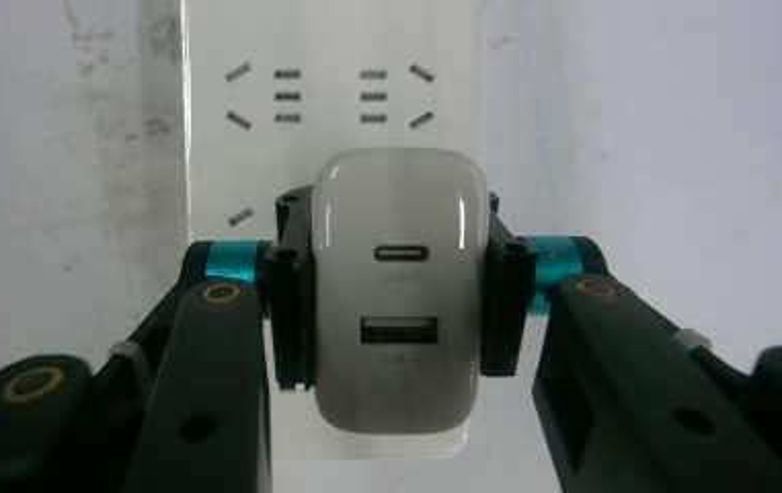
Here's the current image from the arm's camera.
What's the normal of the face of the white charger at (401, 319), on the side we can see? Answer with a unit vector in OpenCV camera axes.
x=0.08, y=0.15, z=-0.99
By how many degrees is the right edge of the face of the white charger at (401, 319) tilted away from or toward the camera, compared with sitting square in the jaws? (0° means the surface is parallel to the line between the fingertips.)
1 degree toward
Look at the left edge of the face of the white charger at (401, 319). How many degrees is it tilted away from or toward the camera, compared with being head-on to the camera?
6 degrees toward
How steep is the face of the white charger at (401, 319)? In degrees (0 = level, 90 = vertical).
4 degrees
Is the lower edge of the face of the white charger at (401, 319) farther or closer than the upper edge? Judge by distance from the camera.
farther
